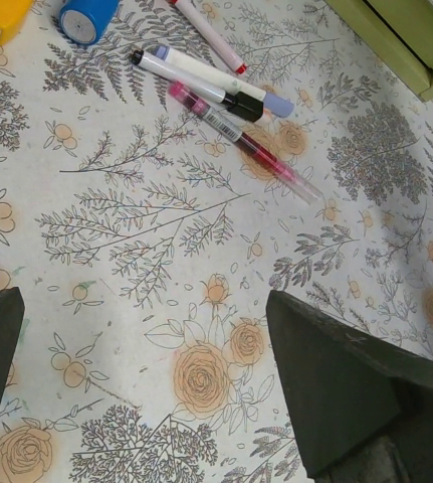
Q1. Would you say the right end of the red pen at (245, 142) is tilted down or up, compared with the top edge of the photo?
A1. down

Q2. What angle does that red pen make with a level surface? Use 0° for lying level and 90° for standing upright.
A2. 1°

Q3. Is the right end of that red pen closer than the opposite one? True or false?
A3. false

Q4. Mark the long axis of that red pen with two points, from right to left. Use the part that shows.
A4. (319, 201) and (171, 85)

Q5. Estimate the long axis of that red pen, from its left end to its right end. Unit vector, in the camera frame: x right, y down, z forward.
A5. x=0.75, y=0.50, z=0.43

